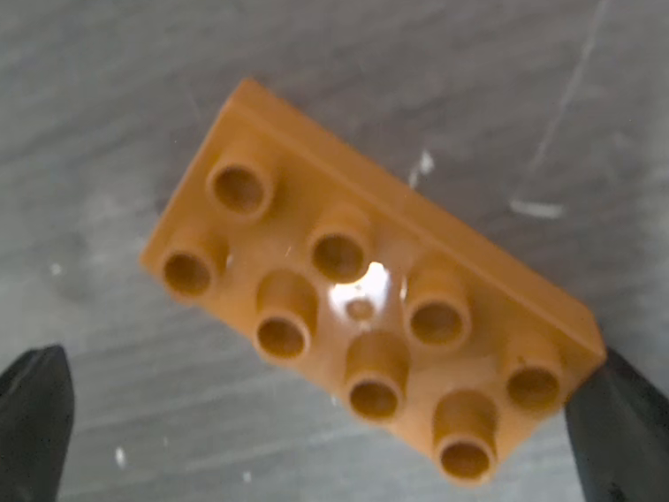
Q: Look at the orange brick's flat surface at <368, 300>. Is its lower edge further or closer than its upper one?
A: Further
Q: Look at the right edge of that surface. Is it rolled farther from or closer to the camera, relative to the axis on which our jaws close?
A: Closer
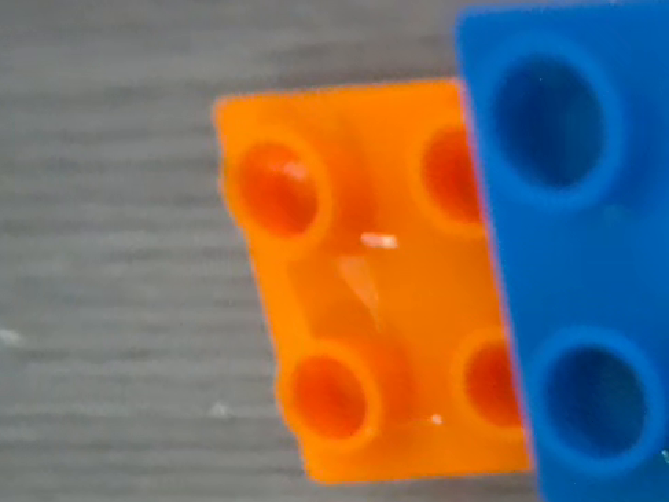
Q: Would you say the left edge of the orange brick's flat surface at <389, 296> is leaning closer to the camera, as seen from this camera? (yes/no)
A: No
